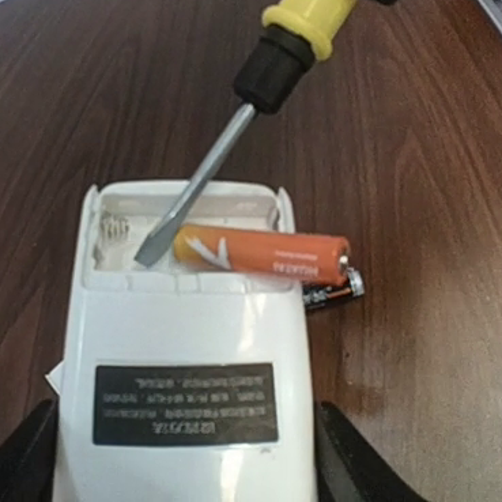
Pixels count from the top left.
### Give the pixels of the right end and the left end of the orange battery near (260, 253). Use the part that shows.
(348, 262) and (173, 243)

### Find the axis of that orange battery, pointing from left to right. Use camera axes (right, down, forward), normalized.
x=0.92, y=0.10, z=-0.38

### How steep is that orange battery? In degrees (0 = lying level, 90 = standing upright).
4°

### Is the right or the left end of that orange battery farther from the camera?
the left end

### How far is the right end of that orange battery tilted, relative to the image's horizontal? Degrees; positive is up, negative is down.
-6

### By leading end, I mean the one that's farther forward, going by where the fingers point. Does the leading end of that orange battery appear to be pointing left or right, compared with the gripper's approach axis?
left

